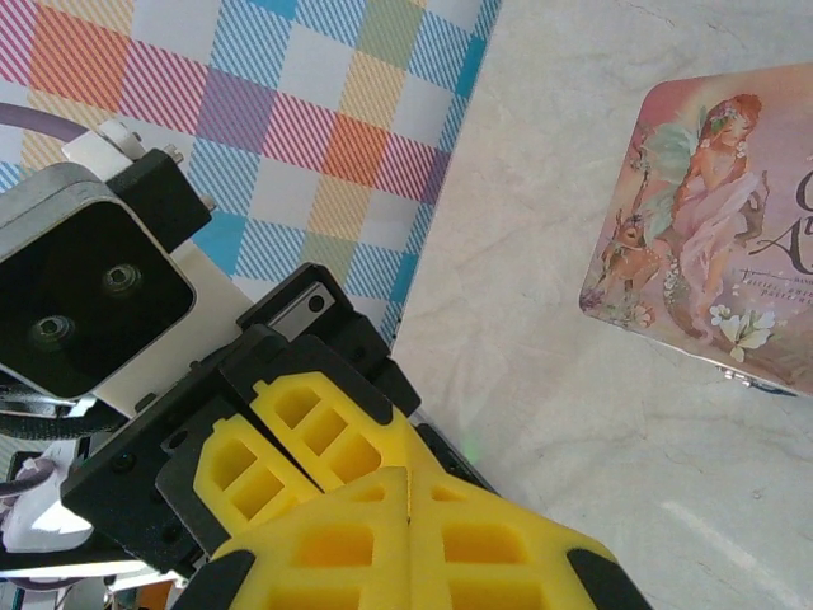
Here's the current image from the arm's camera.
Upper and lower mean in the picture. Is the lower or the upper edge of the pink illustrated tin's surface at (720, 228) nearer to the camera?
Lower.
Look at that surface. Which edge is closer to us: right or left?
Right.
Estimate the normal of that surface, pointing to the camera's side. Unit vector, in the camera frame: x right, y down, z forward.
x=-0.84, y=-0.13, z=-0.53
